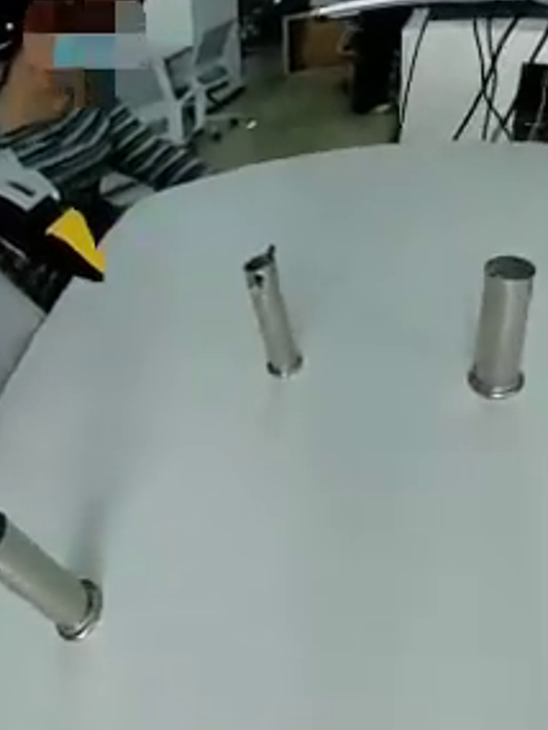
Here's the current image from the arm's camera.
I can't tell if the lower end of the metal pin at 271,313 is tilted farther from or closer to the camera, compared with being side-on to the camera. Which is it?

Farther.

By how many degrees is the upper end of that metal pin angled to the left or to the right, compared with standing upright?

1 degree left.

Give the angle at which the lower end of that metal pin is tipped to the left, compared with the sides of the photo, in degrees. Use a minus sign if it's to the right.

-16

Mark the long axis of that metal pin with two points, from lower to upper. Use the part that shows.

289,375 and 255,252

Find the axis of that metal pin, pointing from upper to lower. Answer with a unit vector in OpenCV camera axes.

[0.26, 0.72, 0.65]

